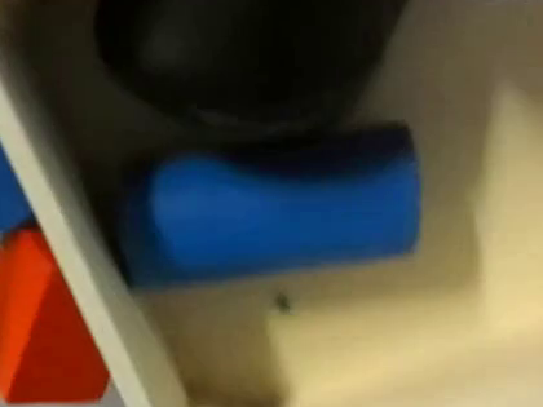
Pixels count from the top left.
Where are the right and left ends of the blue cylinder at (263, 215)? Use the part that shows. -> (421, 189) and (119, 239)
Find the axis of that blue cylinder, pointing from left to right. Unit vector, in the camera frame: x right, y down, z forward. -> (0.98, -0.13, 0.15)
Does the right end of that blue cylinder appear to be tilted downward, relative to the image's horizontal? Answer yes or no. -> No.
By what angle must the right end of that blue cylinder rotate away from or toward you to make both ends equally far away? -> Turn it toward me by 9°.
